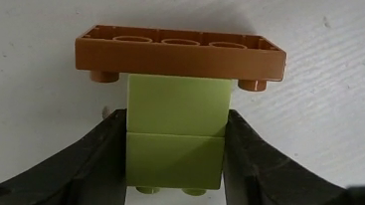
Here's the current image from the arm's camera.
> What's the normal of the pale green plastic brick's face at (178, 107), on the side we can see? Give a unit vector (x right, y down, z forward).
(-0.02, 0.23, -0.97)
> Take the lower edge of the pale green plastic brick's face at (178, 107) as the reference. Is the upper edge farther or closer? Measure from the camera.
Closer
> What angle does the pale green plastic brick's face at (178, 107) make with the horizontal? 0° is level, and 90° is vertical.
7°
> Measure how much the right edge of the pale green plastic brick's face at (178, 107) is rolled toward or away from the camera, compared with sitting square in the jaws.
0°
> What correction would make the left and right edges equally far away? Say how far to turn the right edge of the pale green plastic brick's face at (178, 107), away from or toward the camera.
Turn it 2° away from the camera
